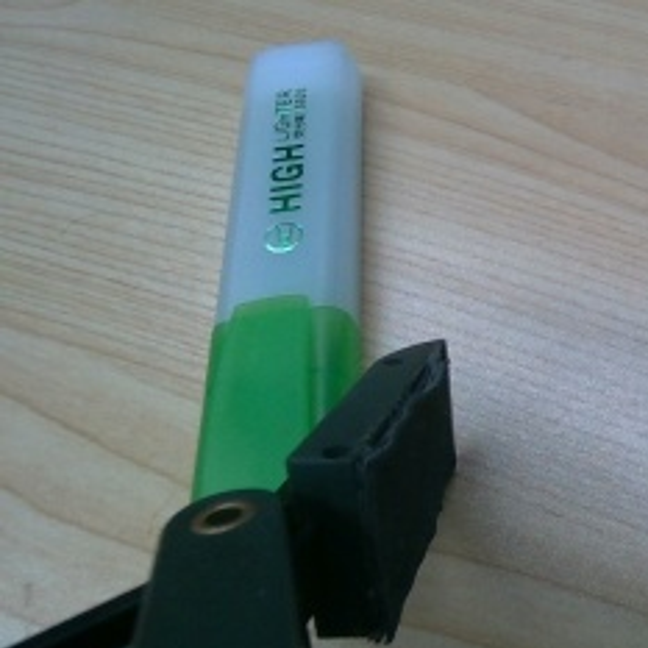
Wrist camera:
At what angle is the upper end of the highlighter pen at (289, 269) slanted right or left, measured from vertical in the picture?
5 degrees right
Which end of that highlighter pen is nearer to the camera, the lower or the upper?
The lower end
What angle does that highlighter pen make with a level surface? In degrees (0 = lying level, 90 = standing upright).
0 degrees
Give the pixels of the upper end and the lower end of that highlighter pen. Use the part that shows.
(310, 34) and (270, 495)
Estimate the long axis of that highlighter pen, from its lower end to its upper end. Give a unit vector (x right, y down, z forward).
[0.04, -0.84, 0.54]
